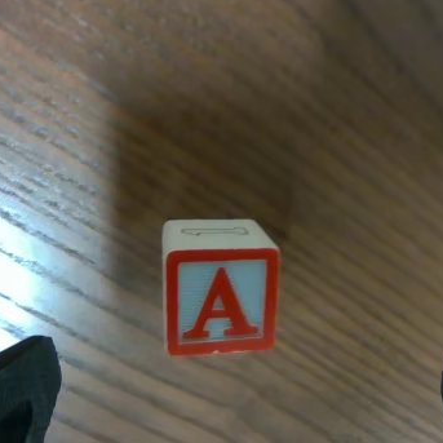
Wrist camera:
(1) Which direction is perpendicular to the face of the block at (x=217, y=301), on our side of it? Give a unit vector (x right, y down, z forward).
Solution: [0.16, 0.25, -0.96]
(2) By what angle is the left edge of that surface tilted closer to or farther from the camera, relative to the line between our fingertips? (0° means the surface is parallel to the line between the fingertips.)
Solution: 13 degrees closer to the camera
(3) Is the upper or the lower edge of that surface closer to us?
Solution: the upper edge
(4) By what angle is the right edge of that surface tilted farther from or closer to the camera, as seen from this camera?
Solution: 10 degrees farther from the camera
